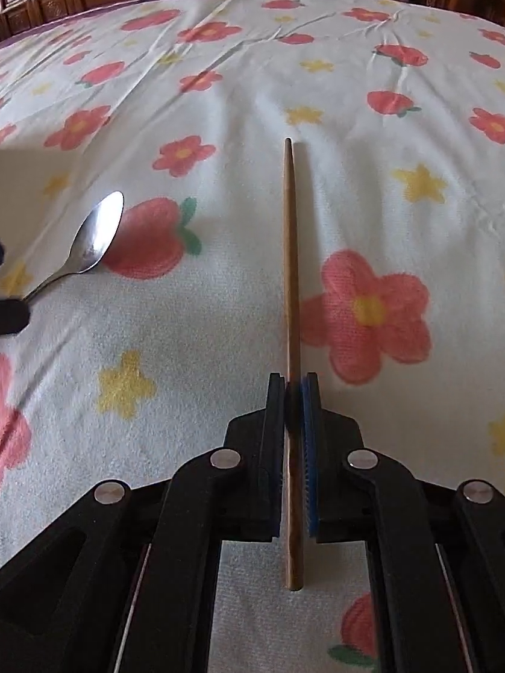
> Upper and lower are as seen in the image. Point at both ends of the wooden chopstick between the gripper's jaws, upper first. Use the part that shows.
(288, 138) and (297, 590)
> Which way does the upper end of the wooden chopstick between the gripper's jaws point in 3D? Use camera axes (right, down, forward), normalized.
(0.03, -0.91, 0.40)
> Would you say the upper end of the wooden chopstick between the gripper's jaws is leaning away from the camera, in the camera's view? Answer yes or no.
yes
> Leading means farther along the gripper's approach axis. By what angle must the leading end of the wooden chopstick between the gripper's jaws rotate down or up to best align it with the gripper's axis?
turn it down by 45 degrees
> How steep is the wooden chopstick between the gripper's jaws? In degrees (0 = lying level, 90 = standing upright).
0 degrees
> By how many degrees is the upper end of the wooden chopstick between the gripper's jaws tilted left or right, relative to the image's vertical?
left by 1 degree
